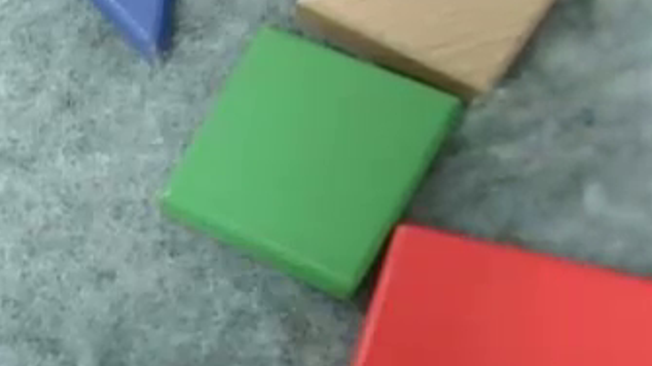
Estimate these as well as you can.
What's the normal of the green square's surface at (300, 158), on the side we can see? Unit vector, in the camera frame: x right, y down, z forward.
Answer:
(0.04, -0.35, -0.93)
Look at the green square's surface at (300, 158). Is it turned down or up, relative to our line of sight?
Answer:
Up.
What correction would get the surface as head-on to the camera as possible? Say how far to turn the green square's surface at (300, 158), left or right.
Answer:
Turn it left by 1 degree.
